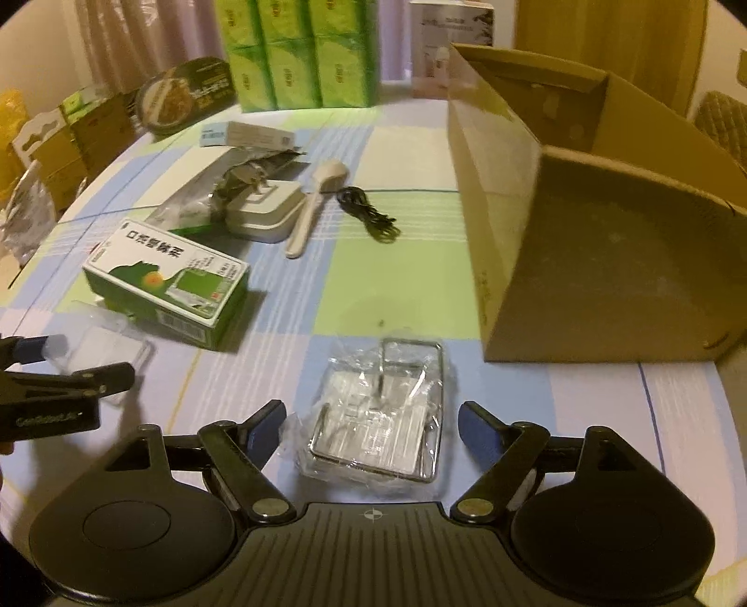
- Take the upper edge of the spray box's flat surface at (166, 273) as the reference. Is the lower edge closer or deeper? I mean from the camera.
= Closer.
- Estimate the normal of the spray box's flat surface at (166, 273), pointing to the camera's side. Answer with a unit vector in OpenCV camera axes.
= (0.33, -0.56, -0.76)
